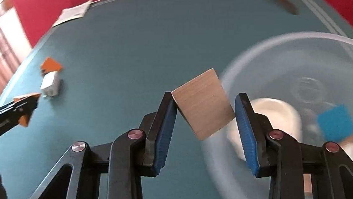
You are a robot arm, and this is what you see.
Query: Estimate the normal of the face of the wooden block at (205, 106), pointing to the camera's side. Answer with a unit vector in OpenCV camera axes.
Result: (0.12, 0.14, -0.98)
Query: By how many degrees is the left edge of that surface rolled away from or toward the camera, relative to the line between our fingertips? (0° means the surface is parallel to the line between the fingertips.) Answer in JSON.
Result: {"direction": "toward", "degrees": 15}
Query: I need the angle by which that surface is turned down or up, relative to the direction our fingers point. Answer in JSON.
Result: {"direction": "up", "degrees": 22}
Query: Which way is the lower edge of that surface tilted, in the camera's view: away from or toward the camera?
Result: away
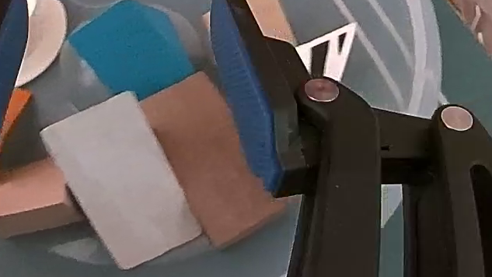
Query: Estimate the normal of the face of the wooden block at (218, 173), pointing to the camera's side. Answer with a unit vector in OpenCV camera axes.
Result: (0.03, -0.33, -0.94)
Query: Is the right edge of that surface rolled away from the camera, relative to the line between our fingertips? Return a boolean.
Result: false
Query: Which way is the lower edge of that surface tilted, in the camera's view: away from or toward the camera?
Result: toward
